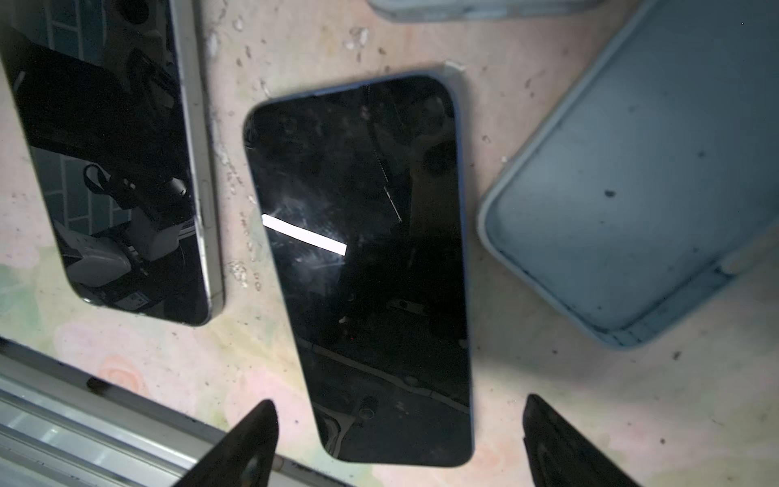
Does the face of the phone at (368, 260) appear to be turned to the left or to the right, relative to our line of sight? Left
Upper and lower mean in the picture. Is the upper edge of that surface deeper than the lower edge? No
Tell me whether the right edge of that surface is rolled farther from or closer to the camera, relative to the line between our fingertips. Closer
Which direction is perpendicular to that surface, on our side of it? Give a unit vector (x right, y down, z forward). [-0.17, 0.28, -0.95]
